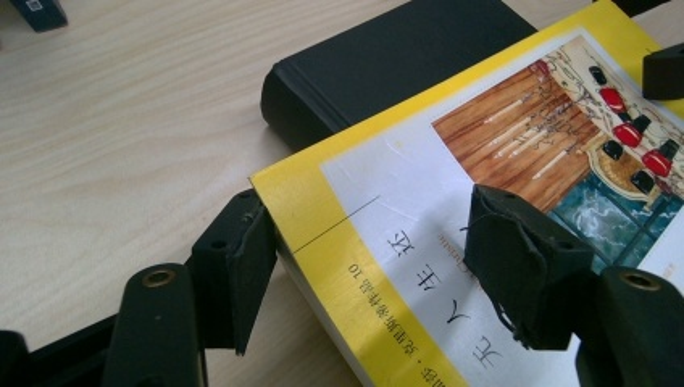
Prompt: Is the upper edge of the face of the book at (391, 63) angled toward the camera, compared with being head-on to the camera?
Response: no

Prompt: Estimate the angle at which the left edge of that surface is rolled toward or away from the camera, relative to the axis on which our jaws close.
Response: 11 degrees toward the camera

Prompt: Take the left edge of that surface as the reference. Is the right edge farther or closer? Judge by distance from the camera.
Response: farther

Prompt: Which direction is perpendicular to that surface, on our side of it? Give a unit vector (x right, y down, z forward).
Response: (0.20, -0.44, -0.88)

